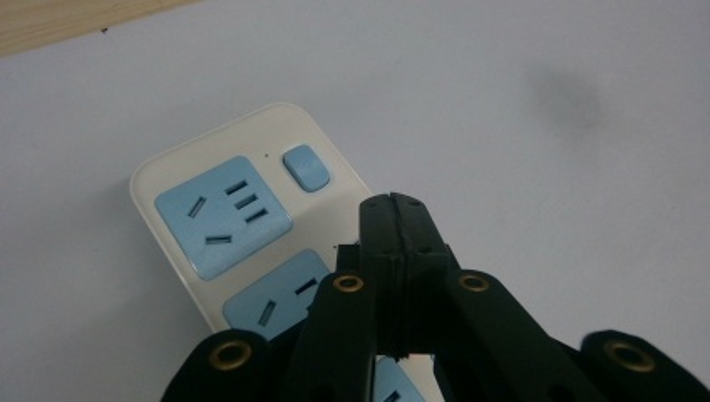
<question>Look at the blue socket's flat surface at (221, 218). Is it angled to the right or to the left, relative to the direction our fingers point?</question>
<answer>right</answer>
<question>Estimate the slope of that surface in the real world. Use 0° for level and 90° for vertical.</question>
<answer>1 degree</answer>
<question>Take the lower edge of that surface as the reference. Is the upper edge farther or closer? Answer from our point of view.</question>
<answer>farther</answer>
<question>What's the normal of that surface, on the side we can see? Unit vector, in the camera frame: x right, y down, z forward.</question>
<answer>x=0.21, y=-0.41, z=-0.89</answer>
